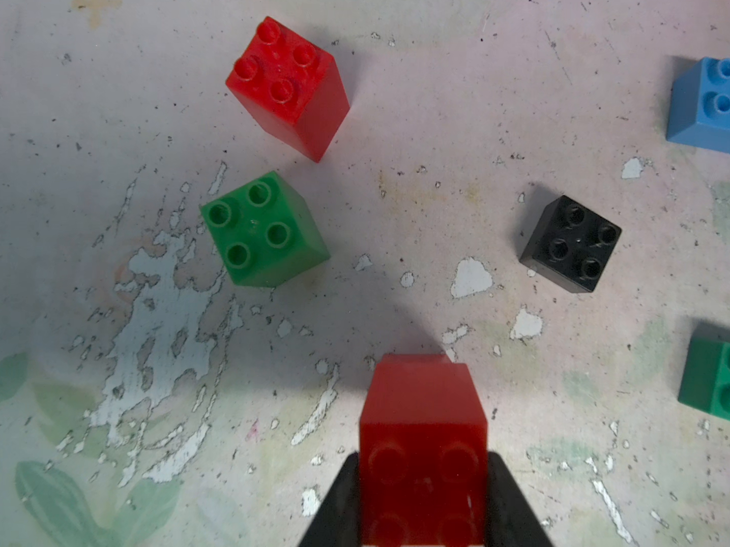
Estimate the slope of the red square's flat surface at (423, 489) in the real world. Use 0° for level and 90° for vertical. 3 deg
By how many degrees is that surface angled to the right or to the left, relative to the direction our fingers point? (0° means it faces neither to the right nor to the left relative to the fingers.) 1 deg to the right
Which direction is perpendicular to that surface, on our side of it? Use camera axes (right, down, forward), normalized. (-0.16, 0.01, -0.99)
